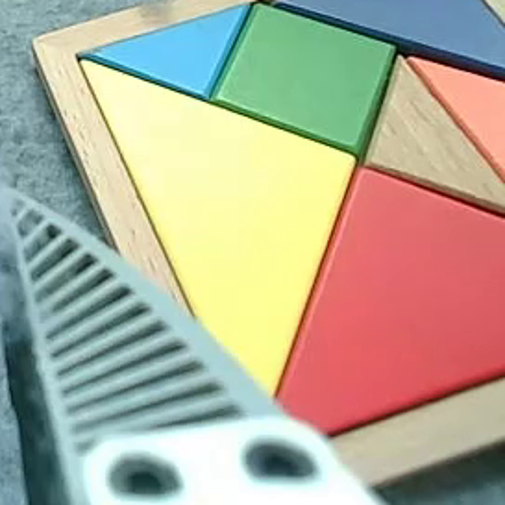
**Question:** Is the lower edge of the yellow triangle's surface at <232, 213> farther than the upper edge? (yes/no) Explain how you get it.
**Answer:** Normal (right, down, forward): x=0.14, y=-0.41, z=-0.90
Result: no

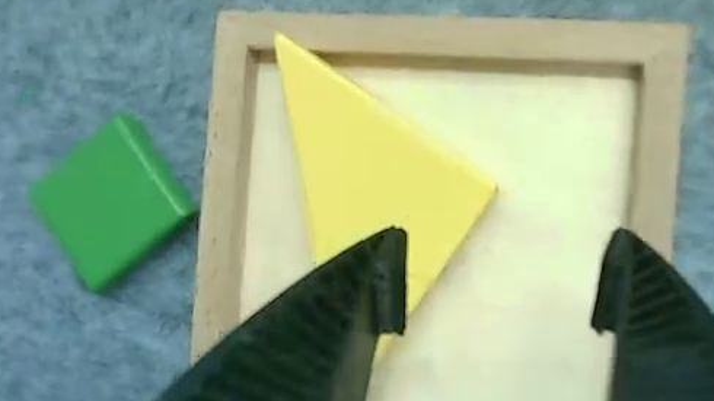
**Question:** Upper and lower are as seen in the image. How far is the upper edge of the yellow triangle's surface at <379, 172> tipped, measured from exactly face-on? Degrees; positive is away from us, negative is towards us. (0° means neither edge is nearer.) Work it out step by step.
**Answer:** Normal (right, down, forward): x=-0.31, y=0.09, z=-0.95
Result: -3

